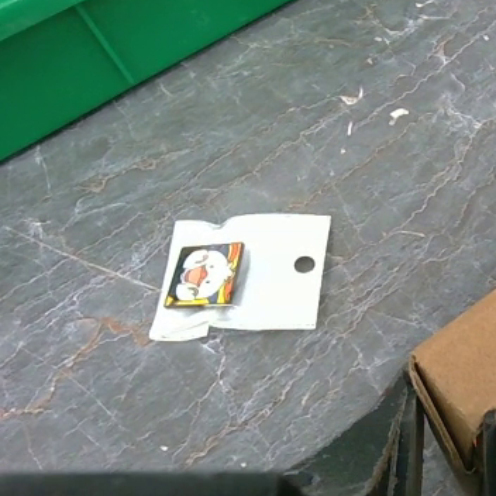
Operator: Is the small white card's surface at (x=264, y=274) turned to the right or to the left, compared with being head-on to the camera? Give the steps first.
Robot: Normal (right, down, forward): [-0.32, -0.55, -0.77]
Result: To the left
